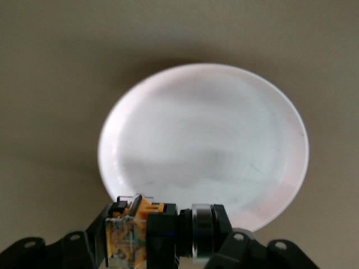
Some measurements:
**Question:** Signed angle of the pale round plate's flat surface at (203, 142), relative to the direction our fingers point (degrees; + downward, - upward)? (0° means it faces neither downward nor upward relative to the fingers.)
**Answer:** 18

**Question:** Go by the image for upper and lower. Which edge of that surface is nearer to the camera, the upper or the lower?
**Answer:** upper

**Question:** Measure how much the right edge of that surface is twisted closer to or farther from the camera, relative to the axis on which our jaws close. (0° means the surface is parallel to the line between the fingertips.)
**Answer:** closer by 3°

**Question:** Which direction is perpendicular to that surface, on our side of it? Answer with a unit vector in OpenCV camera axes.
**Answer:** (-0.05, 0.41, -0.91)

